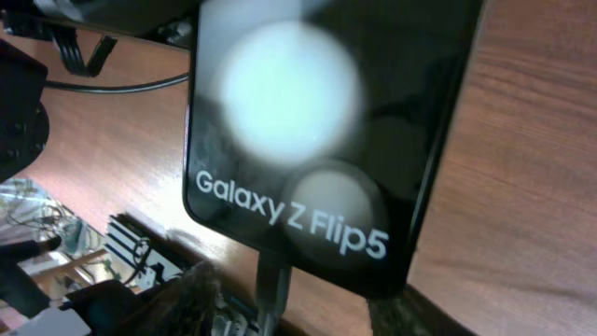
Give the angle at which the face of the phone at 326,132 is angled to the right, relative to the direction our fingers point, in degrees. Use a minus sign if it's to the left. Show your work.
Normal (right, down, forward): x=-0.44, y=0.13, z=-0.89
Fingers: x=0.00, y=-0.42, z=0.91
Result: -27
